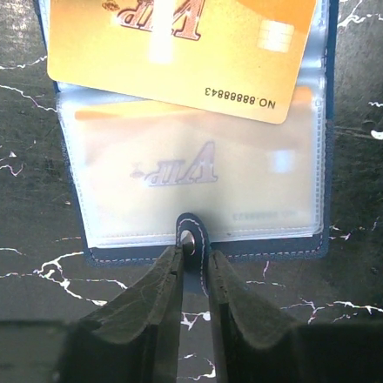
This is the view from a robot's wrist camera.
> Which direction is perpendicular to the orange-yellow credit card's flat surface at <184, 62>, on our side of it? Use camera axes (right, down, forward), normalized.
[-0.07, 0.35, -0.93]
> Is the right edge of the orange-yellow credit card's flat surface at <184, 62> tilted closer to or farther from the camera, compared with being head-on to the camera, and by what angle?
Closer to the camera by 5°.
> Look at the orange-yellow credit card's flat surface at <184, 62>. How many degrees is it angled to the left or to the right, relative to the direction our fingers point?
To the left by 3°.
